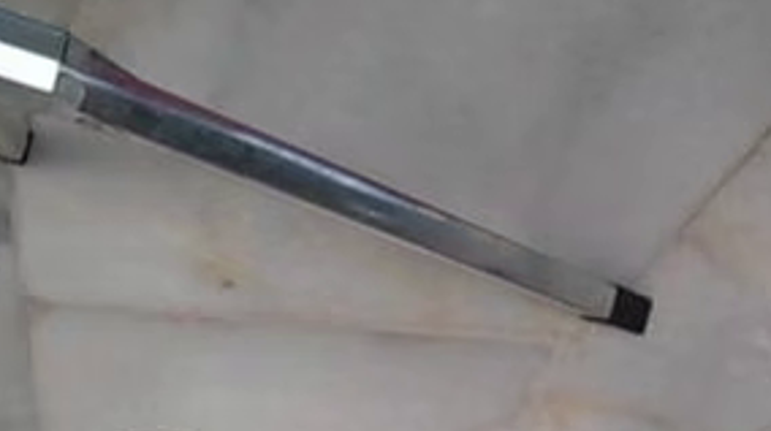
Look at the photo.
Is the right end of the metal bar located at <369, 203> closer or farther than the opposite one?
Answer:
farther
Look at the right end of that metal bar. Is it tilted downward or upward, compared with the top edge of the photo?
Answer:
down
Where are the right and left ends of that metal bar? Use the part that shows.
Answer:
<648, 319> and <60, 75>
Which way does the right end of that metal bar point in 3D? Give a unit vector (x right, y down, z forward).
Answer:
(0.75, 0.30, 0.59)
